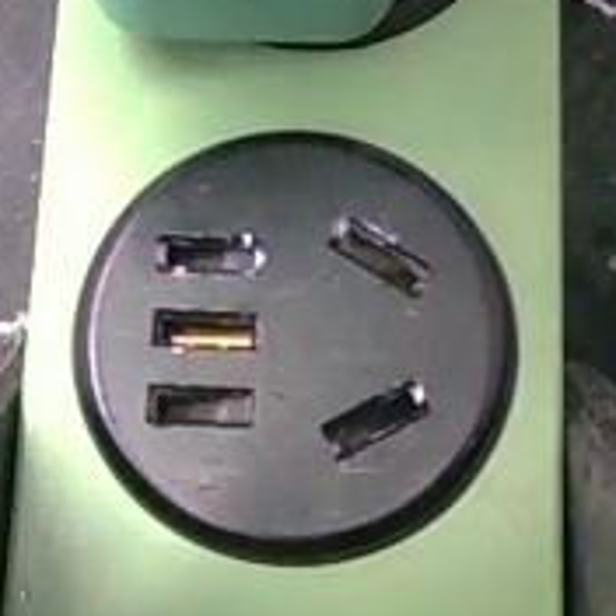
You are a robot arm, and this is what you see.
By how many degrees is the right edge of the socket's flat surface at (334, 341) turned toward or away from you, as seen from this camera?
0°
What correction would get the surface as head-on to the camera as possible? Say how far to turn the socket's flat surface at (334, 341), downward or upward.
Turn it down by 10°
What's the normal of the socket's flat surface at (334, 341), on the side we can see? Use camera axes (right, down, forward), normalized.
[-0.02, -0.19, -0.98]
